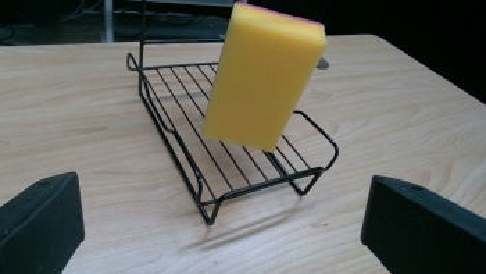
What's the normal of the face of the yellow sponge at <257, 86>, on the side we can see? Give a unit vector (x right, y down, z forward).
[0.02, 0.62, -0.78]
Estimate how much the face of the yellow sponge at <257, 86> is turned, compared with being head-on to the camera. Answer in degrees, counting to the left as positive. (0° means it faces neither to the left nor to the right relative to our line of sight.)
-4
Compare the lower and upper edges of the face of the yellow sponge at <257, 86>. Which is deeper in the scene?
the lower edge
